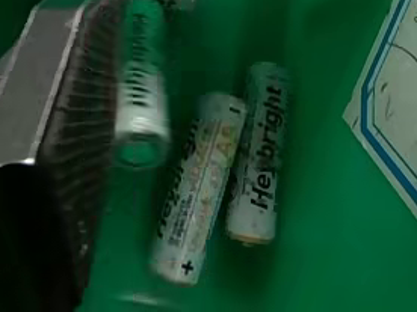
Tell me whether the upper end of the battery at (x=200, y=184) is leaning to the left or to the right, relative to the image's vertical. To the right.
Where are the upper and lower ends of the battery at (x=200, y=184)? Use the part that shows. (x=229, y=95) and (x=168, y=280)
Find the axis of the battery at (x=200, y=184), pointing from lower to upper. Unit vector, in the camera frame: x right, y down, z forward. (0.33, -0.94, 0.02)
